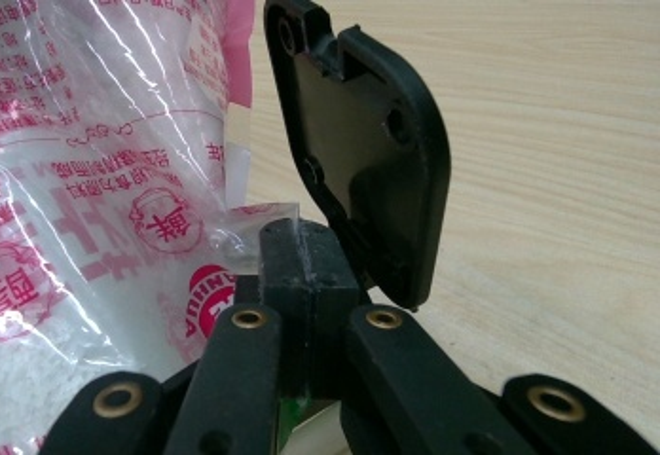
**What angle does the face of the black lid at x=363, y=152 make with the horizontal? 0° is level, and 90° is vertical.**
85°

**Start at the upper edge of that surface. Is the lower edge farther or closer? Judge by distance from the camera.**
farther

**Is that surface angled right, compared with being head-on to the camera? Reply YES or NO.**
NO

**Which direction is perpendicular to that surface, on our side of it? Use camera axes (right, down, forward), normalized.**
x=-0.88, y=0.43, z=-0.22

